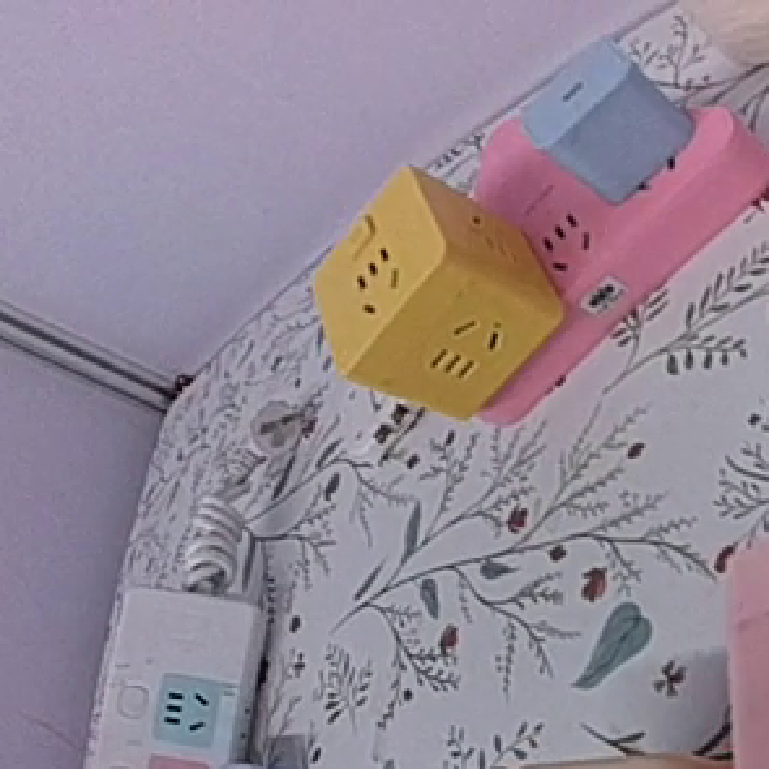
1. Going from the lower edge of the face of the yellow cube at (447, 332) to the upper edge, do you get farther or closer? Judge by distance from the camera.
closer
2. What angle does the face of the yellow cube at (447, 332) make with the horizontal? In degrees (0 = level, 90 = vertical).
78 deg
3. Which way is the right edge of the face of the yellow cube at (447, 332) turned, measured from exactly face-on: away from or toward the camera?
away
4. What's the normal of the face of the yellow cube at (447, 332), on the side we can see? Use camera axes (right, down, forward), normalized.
[0.25, 0.66, -0.71]
